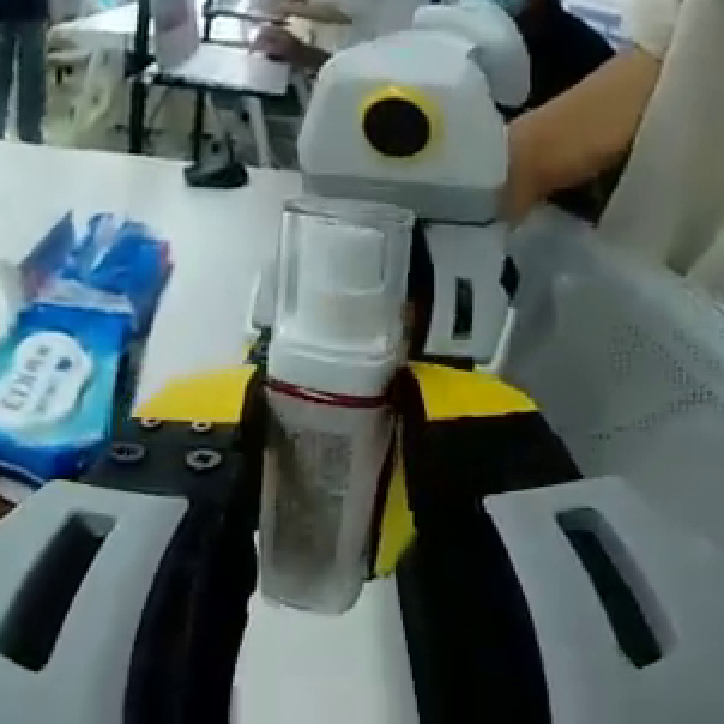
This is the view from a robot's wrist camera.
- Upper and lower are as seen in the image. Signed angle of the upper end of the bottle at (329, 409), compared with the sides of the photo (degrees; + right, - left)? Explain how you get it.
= Ends: upper (348, 202); lower (307, 610)
Result: 6
